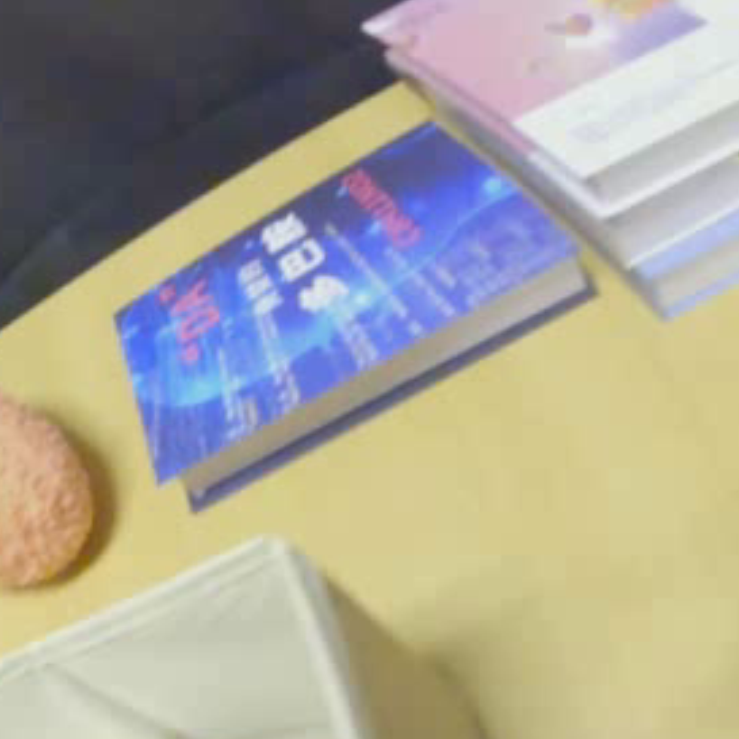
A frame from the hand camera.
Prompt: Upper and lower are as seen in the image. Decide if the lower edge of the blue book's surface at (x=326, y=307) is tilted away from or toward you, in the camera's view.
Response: Toward me

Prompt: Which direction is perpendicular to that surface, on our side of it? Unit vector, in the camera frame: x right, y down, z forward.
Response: [-0.41, -0.58, -0.70]

